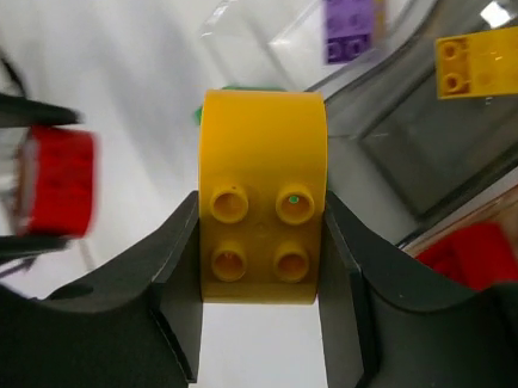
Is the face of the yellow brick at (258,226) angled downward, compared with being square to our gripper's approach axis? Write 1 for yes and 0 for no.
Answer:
0
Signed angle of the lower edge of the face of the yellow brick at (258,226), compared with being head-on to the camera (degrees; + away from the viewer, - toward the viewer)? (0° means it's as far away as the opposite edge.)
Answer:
22
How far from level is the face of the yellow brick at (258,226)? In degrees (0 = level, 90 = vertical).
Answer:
40 degrees
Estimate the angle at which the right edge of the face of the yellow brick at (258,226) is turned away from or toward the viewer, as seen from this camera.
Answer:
Away from the viewer by 1 degree
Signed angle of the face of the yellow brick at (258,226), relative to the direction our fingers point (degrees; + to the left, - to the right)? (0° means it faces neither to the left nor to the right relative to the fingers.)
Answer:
-2
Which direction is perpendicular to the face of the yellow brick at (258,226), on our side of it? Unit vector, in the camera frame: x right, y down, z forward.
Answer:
x=0.01, y=0.31, z=-0.95
